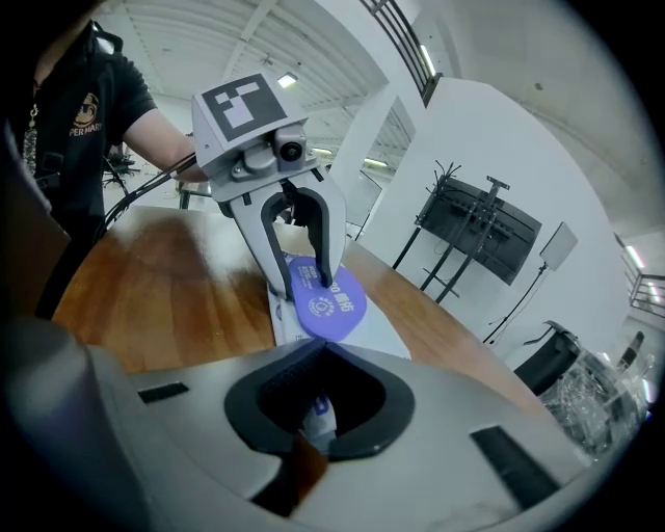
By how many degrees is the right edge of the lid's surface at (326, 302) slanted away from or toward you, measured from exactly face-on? 16° away.
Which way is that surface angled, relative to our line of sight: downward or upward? Up.
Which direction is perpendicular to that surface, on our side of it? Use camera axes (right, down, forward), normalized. (0.26, -0.72, -0.64)
